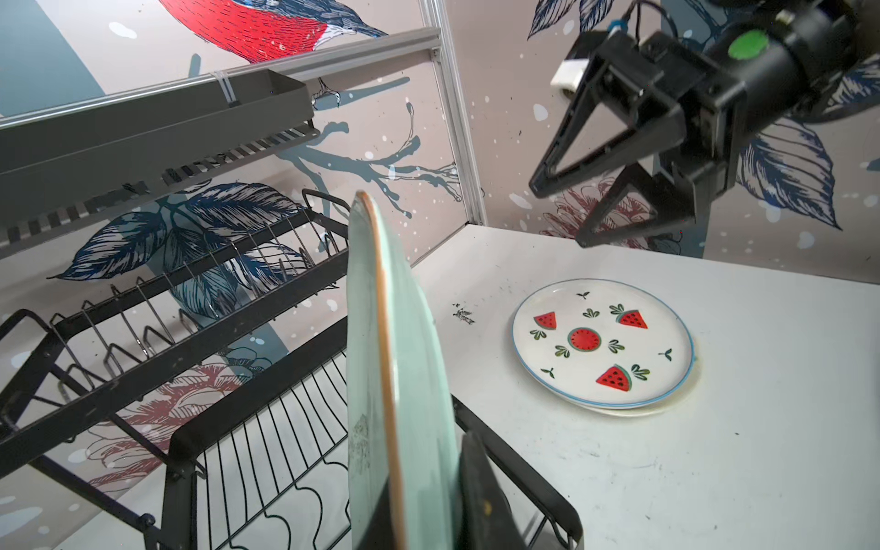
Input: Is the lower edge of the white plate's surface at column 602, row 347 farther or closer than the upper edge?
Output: closer
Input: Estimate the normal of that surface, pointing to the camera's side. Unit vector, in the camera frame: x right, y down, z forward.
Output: [-0.22, -0.81, -0.54]
